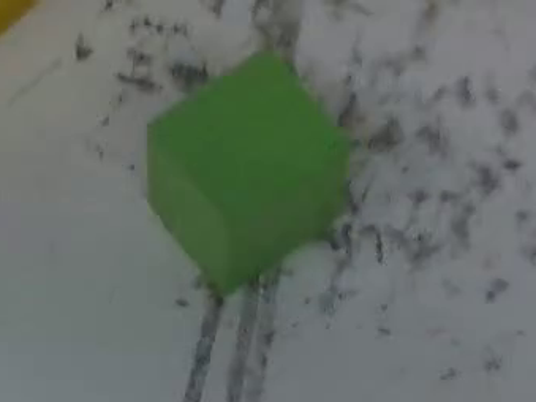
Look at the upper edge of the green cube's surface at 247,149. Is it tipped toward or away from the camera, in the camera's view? away
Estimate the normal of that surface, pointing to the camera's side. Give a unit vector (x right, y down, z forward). [0.02, -0.49, -0.87]
